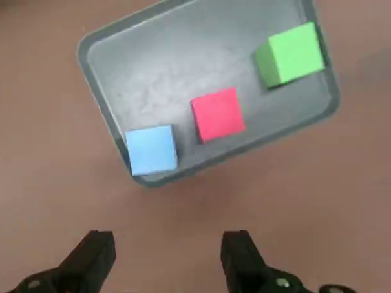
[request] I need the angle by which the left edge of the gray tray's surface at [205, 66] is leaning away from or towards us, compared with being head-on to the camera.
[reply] towards us by 6 deg
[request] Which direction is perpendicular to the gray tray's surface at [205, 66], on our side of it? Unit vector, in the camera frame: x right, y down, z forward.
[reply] (0.07, 0.12, -0.99)
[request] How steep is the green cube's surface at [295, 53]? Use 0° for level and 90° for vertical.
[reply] 0 deg
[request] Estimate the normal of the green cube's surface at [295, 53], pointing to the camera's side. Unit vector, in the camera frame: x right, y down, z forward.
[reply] (0.06, 0.11, -0.99)
